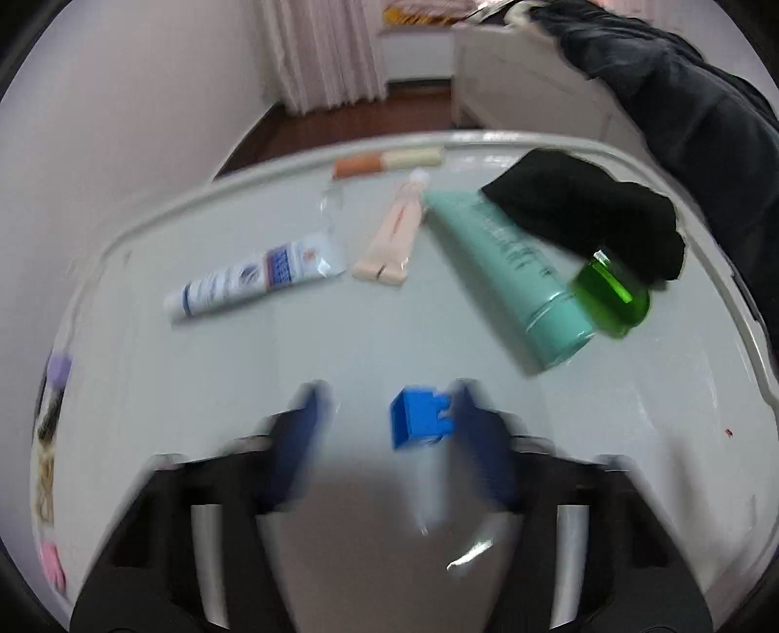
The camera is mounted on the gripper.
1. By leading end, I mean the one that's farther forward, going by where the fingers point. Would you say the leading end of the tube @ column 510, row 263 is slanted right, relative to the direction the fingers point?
No.
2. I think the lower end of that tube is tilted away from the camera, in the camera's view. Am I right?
No.
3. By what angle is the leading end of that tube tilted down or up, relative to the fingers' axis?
38 degrees up.
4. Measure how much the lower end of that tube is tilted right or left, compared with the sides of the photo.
39 degrees right.
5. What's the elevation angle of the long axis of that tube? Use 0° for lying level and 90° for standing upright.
2 degrees.
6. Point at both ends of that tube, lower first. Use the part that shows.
column 575, row 353 and column 435, row 180
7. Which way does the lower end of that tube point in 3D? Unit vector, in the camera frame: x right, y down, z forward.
[0.33, 0.76, -0.56]
